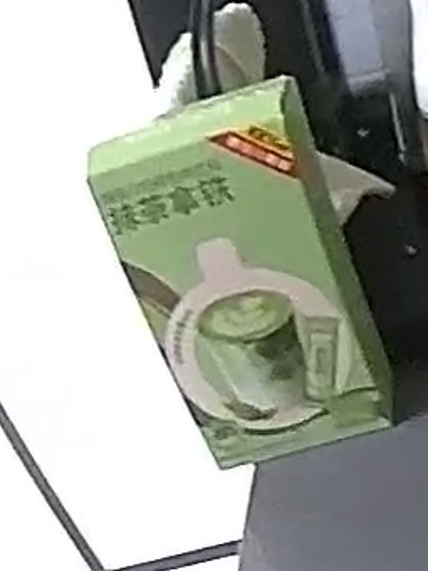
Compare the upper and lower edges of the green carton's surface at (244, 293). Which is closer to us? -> the upper edge
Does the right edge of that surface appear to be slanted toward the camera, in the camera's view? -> yes
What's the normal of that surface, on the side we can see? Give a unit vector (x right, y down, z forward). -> [-0.15, 0.57, -0.81]
